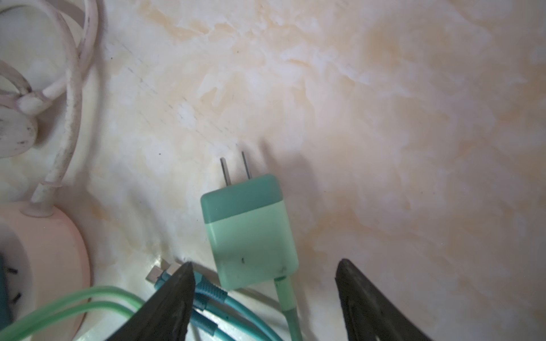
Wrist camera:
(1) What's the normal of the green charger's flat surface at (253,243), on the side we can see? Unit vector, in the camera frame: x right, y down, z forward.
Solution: (-0.09, 0.02, -1.00)
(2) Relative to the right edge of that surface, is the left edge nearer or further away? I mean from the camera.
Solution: Further away.
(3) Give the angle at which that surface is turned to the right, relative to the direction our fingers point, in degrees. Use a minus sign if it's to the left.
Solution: -9
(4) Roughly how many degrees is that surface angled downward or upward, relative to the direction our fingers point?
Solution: 28 deg up.
